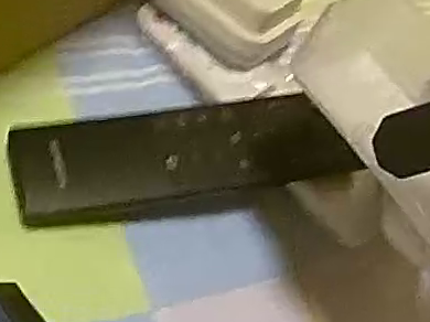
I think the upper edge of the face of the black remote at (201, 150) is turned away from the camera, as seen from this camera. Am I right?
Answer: Yes
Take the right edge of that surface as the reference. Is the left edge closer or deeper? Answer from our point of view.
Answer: Closer
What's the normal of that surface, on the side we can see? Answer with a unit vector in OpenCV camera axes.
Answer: [0.20, -0.47, -0.86]
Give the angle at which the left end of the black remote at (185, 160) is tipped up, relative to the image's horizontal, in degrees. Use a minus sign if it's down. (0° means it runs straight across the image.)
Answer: -12
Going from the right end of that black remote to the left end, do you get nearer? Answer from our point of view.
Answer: Yes
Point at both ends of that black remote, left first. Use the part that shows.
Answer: (11, 194) and (357, 123)
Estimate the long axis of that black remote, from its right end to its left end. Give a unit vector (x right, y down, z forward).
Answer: [-0.93, 0.18, -0.32]
